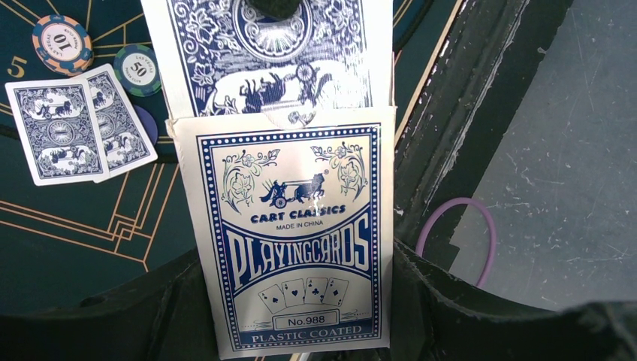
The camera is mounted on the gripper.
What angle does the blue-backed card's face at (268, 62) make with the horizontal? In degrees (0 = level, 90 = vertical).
1°

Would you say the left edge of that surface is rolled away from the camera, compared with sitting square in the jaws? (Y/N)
N

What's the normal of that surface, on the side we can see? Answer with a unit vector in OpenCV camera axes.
x=0.19, y=0.21, z=-0.96

